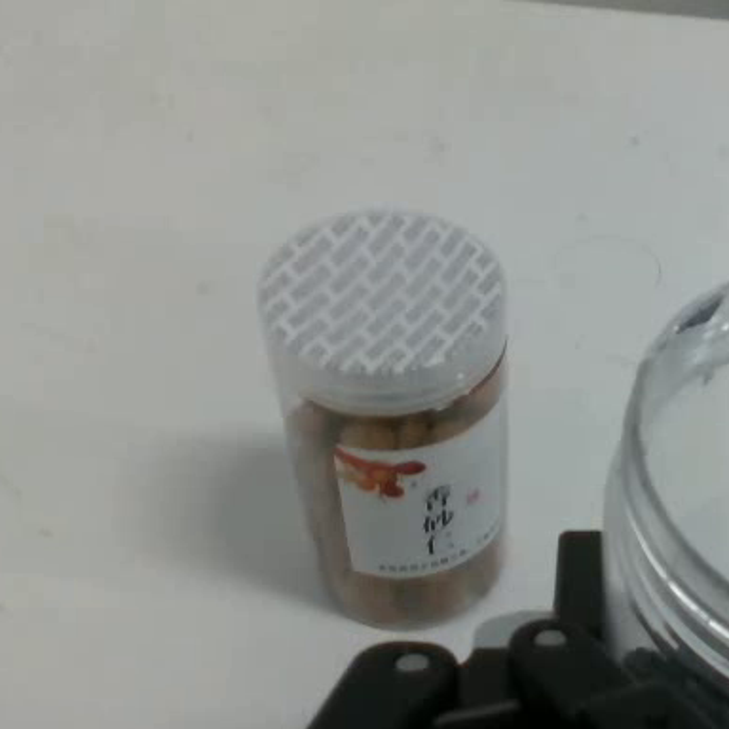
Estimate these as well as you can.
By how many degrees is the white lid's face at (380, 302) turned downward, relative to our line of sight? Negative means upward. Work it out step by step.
Normal (right, down, forward): x=-0.09, y=-0.70, z=-0.71
Result: -48
